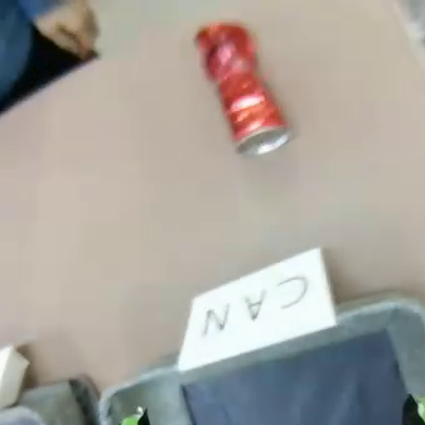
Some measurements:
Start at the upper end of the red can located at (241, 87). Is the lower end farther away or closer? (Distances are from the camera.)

Closer.

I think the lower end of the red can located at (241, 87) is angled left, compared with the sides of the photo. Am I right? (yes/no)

No.

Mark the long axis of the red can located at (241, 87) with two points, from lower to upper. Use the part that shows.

(263, 153) and (218, 22)

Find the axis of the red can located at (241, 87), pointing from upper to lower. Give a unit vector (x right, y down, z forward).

(0.28, 0.94, -0.22)

